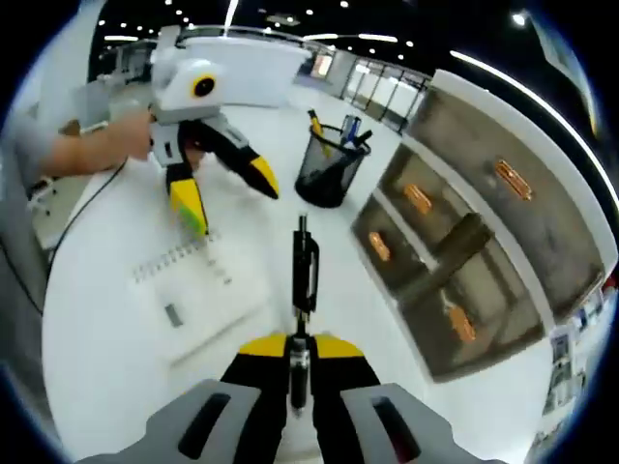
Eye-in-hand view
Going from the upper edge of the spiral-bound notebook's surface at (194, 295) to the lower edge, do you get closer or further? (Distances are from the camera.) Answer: closer
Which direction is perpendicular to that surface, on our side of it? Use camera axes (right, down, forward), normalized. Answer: x=0.31, y=-0.67, z=-0.68
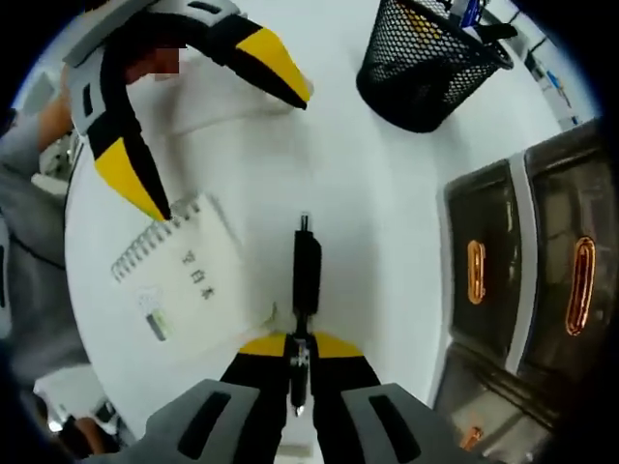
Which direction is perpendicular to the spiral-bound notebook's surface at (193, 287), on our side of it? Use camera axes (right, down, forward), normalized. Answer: x=0.05, y=-0.05, z=-1.00
